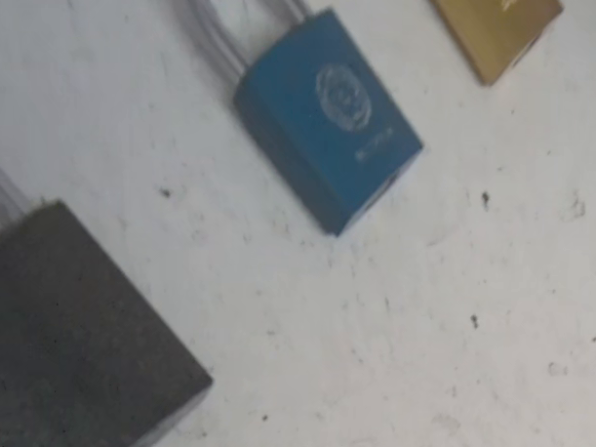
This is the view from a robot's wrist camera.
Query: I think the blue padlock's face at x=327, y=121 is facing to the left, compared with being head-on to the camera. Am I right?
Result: no
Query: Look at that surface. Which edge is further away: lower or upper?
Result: the upper edge
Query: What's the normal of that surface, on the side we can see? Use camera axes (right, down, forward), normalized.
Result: [0.32, -0.46, -0.83]
